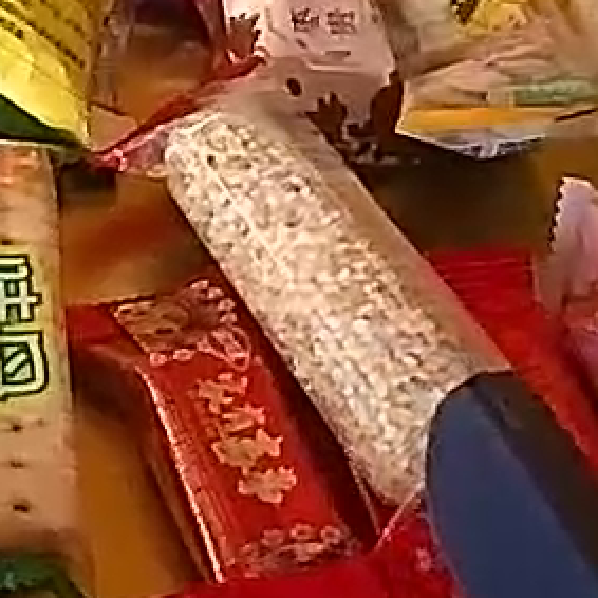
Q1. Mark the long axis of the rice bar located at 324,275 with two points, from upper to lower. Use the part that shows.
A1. 188,81 and 456,470

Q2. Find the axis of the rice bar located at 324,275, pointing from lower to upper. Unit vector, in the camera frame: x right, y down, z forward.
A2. [-0.51, -0.75, 0.42]

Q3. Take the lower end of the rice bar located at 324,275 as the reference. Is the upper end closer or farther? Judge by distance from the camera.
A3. farther

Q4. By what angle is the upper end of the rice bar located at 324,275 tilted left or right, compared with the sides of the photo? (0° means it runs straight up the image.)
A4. 35° left

